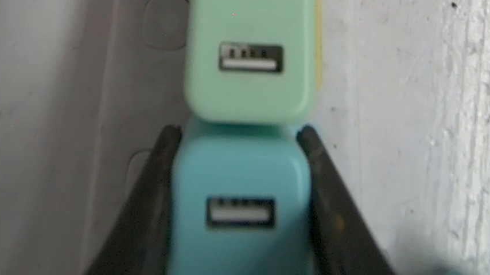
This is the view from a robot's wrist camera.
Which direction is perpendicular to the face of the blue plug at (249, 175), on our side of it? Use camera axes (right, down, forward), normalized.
x=0.00, y=0.26, z=-0.96

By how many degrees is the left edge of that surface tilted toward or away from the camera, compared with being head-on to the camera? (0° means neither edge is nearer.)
Toward by 1°

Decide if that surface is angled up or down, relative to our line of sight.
Down

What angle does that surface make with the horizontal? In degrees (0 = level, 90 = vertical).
4°

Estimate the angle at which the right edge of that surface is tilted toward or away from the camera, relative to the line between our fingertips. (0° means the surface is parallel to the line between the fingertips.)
Toward by 1°

